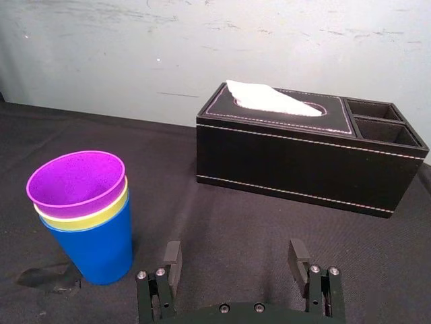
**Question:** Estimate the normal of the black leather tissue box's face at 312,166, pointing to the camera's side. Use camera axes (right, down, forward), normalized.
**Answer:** [-0.26, 0.56, -0.78]

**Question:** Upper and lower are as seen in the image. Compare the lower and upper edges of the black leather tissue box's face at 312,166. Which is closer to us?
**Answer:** Upper

